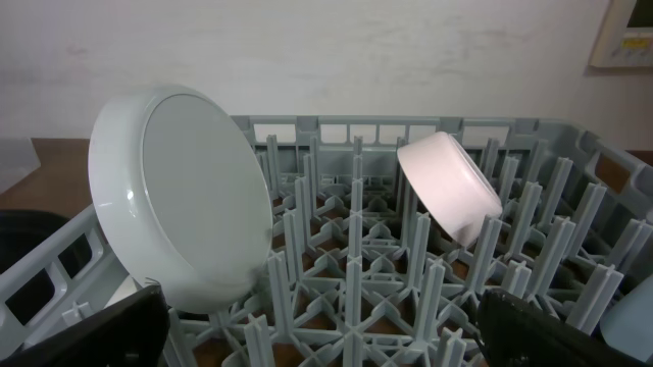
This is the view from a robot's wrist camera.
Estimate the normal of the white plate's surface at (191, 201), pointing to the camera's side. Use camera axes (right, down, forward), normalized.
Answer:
x=0.92, y=-0.29, z=-0.27
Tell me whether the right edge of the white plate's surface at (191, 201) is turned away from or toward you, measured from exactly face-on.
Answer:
Away from me.
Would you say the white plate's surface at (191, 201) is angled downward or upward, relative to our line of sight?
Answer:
Upward.
